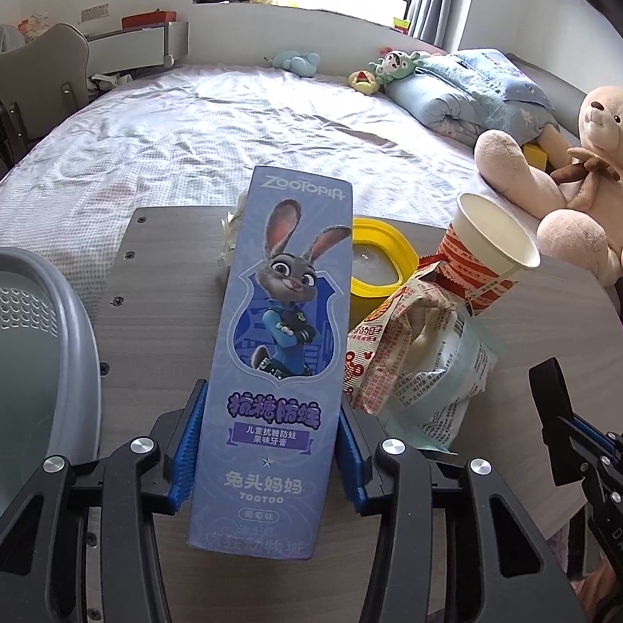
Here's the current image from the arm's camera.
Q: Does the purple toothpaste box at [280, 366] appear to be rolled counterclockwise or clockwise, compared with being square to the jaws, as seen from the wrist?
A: CW
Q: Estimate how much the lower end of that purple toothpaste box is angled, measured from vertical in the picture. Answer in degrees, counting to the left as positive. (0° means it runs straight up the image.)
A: 10
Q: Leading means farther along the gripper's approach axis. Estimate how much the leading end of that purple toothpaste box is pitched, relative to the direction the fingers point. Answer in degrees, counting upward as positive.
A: 59
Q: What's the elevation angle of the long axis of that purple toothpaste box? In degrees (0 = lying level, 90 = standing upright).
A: 18 degrees
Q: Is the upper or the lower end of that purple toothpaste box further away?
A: The upper end
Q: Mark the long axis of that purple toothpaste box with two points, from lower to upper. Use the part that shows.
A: [245, 557] and [310, 172]
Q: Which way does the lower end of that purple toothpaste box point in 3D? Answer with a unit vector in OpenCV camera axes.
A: x=-0.13, y=0.94, z=-0.32
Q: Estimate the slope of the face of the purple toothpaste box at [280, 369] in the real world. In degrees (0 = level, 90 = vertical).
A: 18 degrees
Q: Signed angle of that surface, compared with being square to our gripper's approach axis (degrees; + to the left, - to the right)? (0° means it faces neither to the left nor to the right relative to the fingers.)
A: -3
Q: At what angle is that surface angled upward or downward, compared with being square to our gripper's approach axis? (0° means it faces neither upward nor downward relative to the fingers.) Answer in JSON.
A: {"direction": "up", "degrees": 31}
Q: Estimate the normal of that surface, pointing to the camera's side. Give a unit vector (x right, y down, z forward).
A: x=0.20, y=-0.29, z=-0.94
